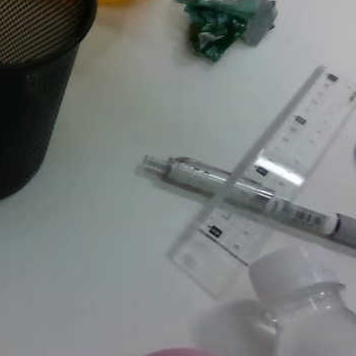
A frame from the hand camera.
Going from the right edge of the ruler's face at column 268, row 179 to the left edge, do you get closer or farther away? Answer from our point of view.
Closer

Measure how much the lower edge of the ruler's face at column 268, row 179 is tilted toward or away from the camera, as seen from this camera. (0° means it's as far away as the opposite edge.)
33 deg toward

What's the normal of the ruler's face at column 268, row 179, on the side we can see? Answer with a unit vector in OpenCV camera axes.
(0.33, -0.49, -0.81)

